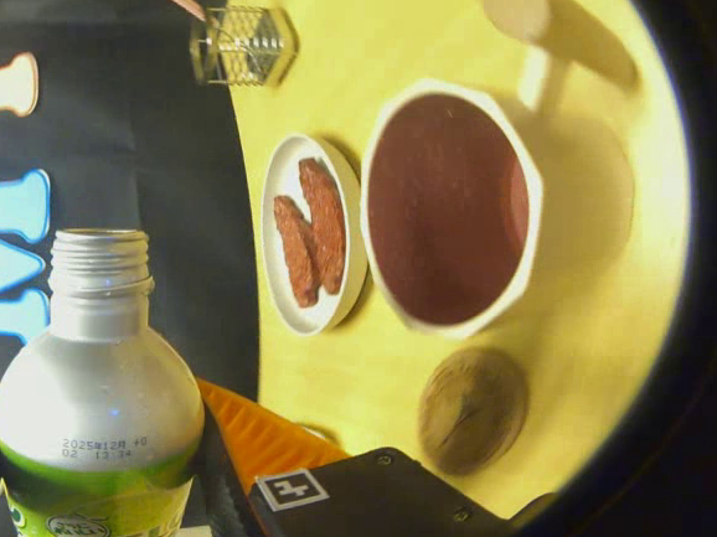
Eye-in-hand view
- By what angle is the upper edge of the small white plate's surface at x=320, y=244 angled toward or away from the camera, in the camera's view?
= toward by 2°
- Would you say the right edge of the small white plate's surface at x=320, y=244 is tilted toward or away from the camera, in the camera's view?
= toward
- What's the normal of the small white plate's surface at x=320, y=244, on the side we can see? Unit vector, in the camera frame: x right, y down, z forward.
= x=-0.84, y=0.04, z=-0.54
